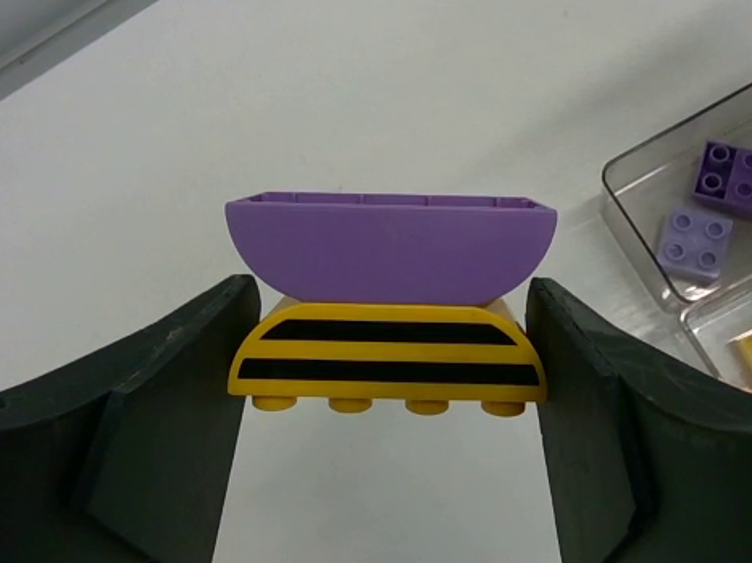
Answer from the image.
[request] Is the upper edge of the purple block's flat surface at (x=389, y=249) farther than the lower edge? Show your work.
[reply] Normal (right, down, forward): x=-0.06, y=0.30, z=-0.95
Result: No.
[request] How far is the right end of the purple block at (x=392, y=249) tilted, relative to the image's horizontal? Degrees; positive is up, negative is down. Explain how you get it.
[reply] Ends: right (x=556, y=248); left (x=225, y=250)
Result: 0
